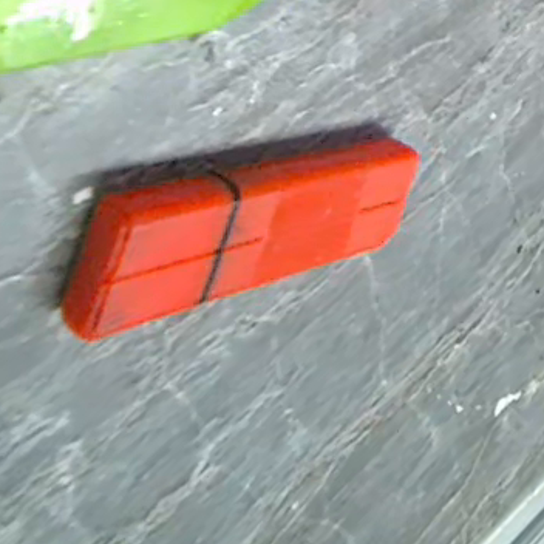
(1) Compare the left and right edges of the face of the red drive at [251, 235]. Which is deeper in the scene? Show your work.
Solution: Normal (right, down, forward): x=0.63, y=0.47, z=-0.62
Result: Right
